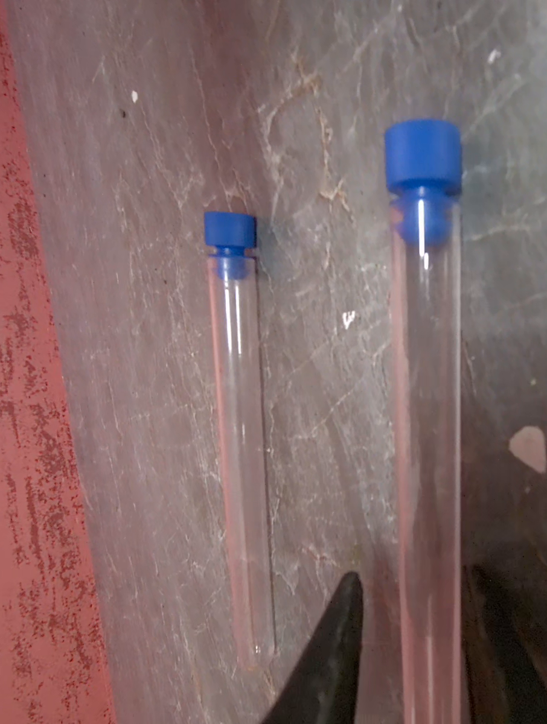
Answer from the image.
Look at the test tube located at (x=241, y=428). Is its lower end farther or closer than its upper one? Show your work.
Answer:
Ends: lower (x=255, y=667); upper (x=228, y=213)
Axis, upper to lower (right, down, forward): x=0.04, y=0.98, z=0.21
Result: farther
